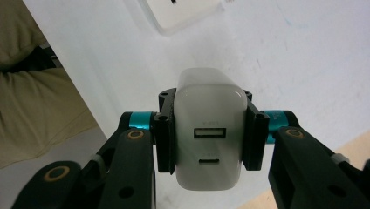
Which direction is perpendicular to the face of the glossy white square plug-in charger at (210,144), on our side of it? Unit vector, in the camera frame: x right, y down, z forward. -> (-0.02, 0.28, -0.96)
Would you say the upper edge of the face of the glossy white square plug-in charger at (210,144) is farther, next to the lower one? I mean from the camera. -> No
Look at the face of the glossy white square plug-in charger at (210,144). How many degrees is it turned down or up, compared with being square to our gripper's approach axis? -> Up by 1°
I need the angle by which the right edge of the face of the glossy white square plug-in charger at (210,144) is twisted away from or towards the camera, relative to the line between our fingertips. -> Towards the camera by 1°
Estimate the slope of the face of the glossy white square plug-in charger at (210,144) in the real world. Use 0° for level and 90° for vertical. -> 14°
